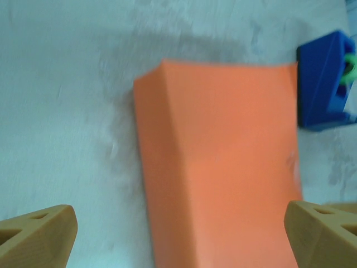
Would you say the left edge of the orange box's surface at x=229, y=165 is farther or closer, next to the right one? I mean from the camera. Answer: Closer.
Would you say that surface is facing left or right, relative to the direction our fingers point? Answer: Right.
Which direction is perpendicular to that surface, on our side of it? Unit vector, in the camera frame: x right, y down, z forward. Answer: x=0.50, y=-0.09, z=-0.86
